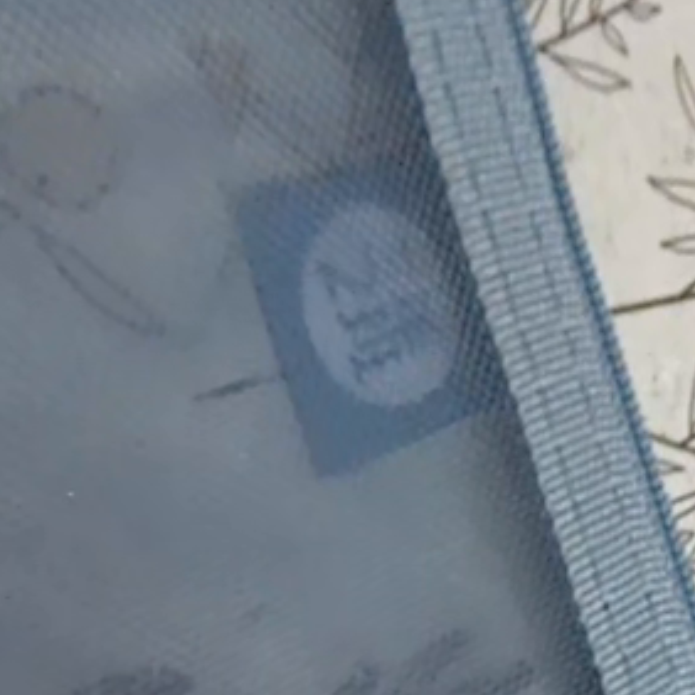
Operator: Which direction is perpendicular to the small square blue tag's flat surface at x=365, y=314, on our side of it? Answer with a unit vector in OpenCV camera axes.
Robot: x=0.48, y=-0.16, z=-0.86
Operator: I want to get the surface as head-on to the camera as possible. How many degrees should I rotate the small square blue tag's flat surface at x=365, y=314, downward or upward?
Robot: Turn it 12 degrees downward
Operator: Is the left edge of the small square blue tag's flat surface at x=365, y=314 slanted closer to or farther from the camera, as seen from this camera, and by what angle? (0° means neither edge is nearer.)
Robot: 30 degrees closer to the camera
